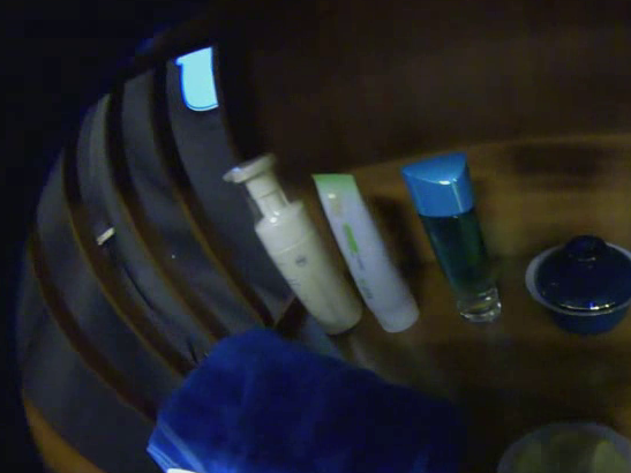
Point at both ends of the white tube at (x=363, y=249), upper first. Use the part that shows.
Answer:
(x=329, y=168) and (x=405, y=329)
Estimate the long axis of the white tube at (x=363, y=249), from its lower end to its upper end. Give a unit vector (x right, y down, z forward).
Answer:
(-0.44, -0.86, -0.28)
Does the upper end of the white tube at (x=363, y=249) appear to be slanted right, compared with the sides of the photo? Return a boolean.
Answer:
False
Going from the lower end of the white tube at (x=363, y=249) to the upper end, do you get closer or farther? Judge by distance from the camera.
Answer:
Closer
